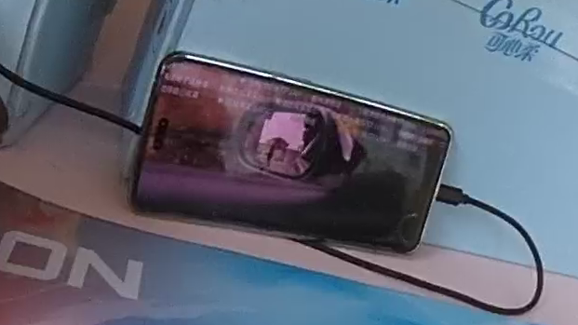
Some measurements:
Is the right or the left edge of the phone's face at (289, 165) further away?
Right.
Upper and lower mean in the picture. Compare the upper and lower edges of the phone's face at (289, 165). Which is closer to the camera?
Upper.
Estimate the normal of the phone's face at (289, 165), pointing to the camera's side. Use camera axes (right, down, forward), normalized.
x=0.30, y=0.16, z=-0.94
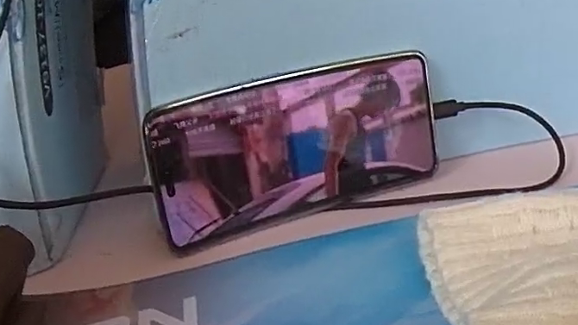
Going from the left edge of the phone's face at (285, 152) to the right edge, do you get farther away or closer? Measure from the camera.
Farther away.
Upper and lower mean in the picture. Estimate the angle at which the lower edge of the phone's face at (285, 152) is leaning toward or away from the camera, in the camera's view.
1 degree away.
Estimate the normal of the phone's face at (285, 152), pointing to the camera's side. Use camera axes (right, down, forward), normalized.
x=0.25, y=0.03, z=-0.97
